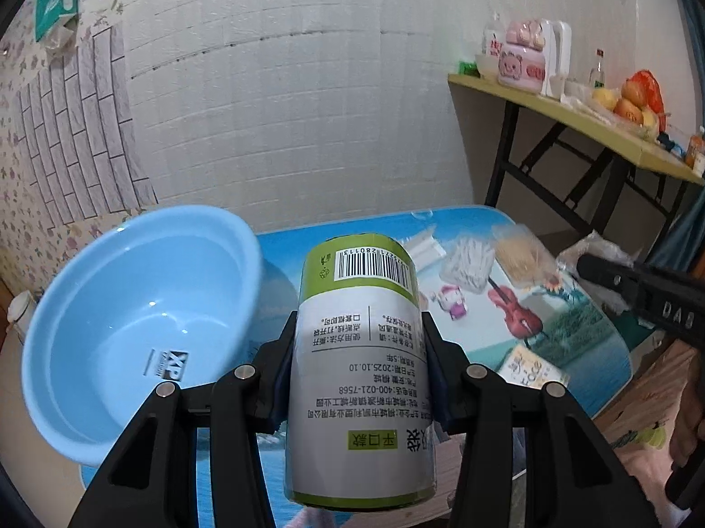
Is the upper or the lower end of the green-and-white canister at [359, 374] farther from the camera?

Upper.

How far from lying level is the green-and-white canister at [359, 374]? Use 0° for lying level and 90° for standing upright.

14°.

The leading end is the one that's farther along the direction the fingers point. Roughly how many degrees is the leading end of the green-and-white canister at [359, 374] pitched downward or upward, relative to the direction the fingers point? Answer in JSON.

{"direction": "up", "degrees": 36}

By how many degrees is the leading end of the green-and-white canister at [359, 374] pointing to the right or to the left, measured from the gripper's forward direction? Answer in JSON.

{"direction": "none", "degrees": 0}

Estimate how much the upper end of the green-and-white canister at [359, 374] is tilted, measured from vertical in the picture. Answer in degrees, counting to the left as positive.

0

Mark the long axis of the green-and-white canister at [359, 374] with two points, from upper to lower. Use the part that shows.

[359, 233] and [360, 512]

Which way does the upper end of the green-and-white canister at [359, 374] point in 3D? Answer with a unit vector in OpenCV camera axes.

[0.01, -0.82, 0.57]

